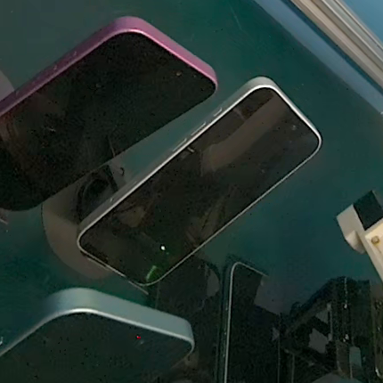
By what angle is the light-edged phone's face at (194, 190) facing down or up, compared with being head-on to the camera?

Down by 48°

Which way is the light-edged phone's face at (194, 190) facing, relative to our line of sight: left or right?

Right

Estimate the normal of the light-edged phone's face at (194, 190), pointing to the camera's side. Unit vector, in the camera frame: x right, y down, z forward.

[0.22, 0.72, -0.66]

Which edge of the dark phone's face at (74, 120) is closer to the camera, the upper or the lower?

The upper edge

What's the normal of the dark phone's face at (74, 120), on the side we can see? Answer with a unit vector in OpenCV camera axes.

[0.13, 0.87, -0.47]

